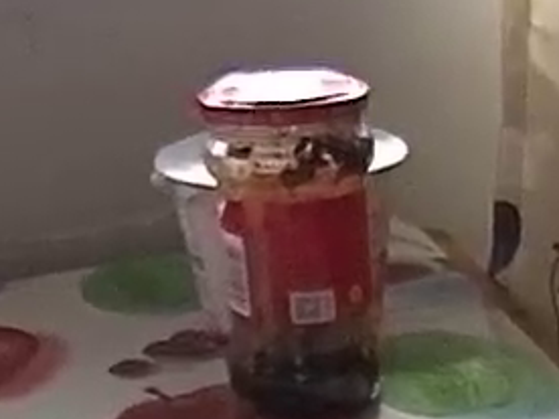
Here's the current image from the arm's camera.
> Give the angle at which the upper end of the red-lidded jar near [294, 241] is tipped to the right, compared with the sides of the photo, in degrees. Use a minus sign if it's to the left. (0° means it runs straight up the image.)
-5
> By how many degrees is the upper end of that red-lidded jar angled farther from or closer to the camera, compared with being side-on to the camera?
closer by 20 deg
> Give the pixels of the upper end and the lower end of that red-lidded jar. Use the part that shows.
[276, 66] and [308, 417]
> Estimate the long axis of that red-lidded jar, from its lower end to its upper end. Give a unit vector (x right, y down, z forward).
[-0.08, -0.95, -0.31]
